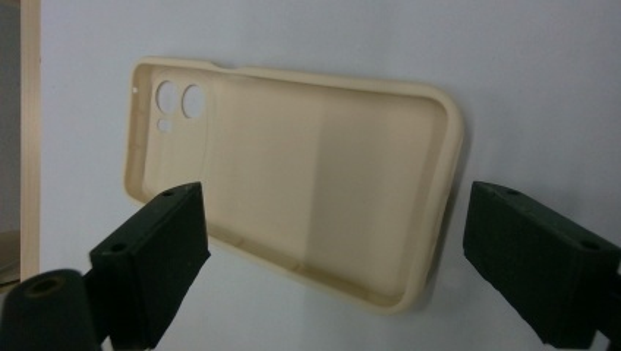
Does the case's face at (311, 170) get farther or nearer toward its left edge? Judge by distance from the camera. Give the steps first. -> Normal (right, down, forward): x=-0.47, y=0.03, z=-0.88
Result: farther
